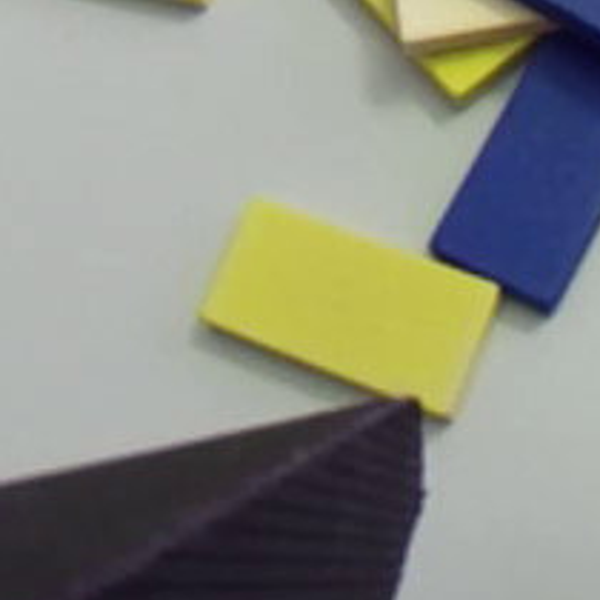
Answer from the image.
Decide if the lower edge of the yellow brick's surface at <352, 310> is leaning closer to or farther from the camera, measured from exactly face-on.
Closer to the camera
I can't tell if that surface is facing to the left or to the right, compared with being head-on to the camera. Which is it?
To the left
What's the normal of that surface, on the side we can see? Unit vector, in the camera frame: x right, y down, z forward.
[-0.25, -0.25, -0.94]
